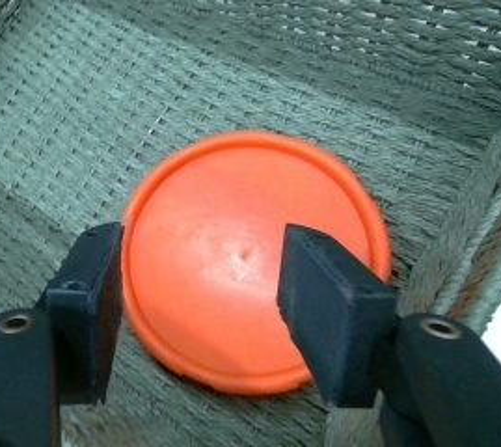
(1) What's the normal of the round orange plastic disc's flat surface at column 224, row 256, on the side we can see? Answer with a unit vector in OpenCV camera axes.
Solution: [-0.01, -0.27, -0.96]
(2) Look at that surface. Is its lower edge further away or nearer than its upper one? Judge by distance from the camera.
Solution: Nearer.
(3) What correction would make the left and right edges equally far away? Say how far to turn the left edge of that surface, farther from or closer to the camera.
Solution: Turn it closer to the camera by 4 degrees.
